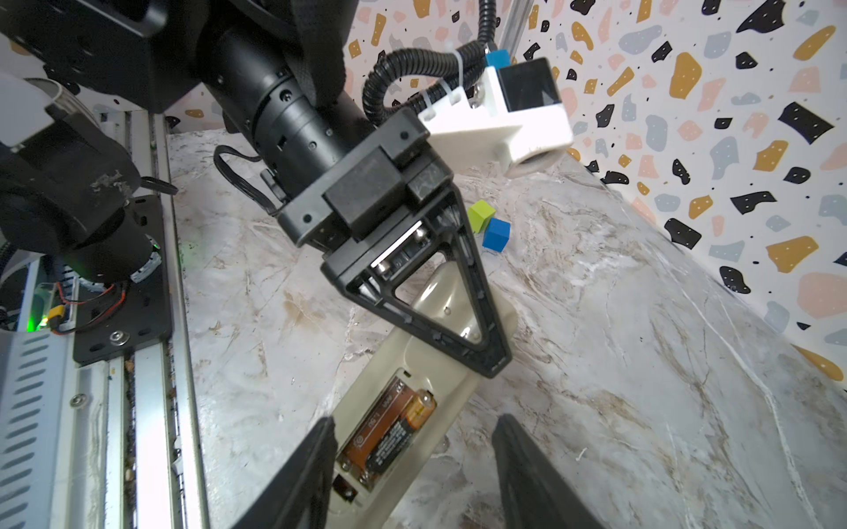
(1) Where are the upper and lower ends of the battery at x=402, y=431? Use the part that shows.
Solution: x=431, y=394 and x=369, y=473
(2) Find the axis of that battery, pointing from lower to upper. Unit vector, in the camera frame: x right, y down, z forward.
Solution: [0.64, -0.77, 0.01]
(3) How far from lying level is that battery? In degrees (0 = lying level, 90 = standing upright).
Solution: 35 degrees.
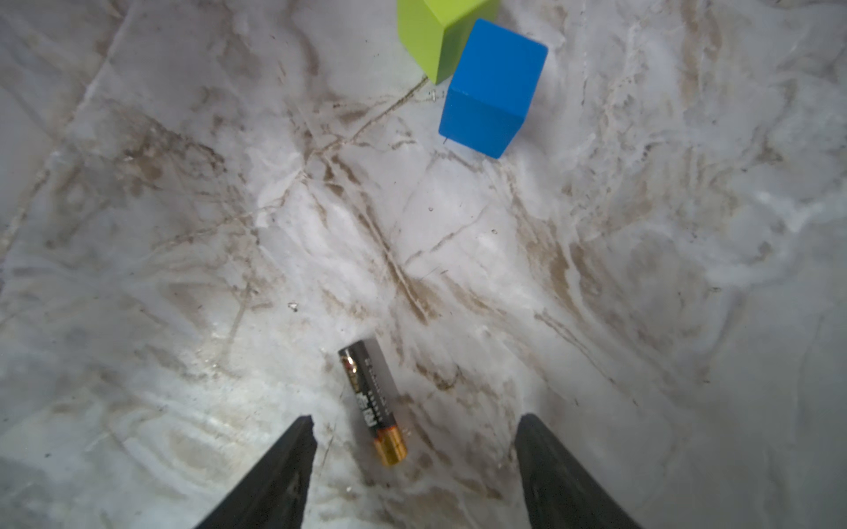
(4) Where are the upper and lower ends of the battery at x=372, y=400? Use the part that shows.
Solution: x=349, y=345 and x=398, y=463
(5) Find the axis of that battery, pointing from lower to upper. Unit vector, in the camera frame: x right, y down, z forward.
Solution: [-0.45, -0.88, 0.15]
